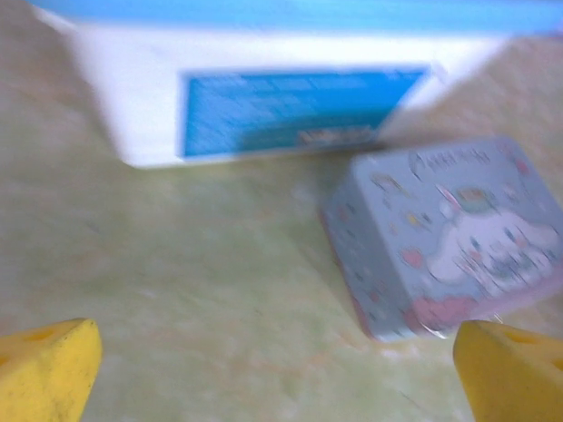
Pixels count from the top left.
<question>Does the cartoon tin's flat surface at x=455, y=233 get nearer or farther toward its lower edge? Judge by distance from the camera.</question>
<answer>nearer</answer>
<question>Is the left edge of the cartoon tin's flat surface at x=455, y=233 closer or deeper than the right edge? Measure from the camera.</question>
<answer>closer</answer>
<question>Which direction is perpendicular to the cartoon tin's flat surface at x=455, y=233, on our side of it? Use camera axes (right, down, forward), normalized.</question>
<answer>[0.26, -0.41, -0.88]</answer>
